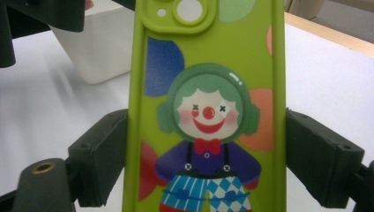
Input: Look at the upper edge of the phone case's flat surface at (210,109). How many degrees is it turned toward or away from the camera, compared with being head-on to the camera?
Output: 2° away from the camera
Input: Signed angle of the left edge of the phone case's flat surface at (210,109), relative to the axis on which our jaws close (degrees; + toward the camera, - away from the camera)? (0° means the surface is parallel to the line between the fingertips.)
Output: -2
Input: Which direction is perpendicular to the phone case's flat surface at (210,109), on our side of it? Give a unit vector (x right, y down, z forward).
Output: (-0.03, -0.04, -1.00)
